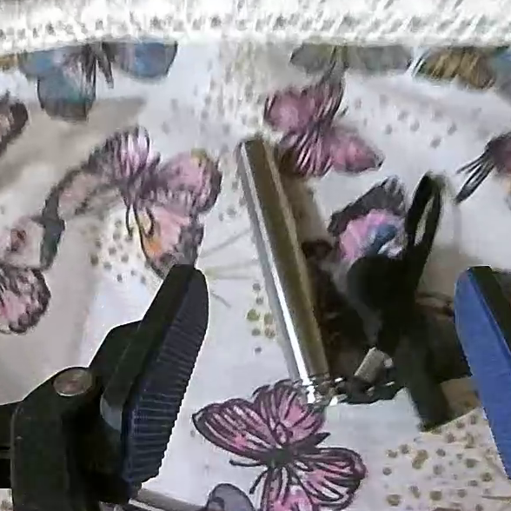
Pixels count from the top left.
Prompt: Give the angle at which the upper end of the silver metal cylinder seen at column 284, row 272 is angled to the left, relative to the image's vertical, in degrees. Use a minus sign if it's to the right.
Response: 15

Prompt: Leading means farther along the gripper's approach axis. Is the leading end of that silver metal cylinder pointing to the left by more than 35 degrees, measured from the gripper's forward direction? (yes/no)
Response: no

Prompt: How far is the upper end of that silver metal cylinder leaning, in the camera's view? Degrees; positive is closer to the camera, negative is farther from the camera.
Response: -27

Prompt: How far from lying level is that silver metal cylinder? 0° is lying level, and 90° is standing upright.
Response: 0 degrees

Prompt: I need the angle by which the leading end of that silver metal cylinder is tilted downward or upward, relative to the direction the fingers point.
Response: 37 degrees up

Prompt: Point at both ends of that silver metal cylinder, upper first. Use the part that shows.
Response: column 250, row 137 and column 321, row 404

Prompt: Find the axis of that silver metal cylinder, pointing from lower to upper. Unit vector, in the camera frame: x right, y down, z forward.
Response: (-0.20, -0.86, 0.47)

